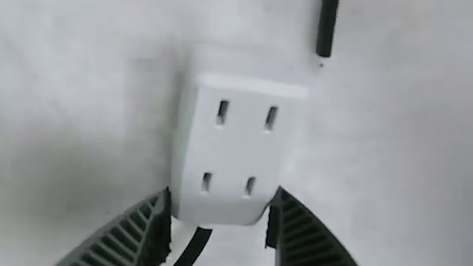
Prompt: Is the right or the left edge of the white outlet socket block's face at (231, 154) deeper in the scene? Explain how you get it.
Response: Normal (right, down, forward): (0.20, 0.50, -0.84)
Result: the right edge

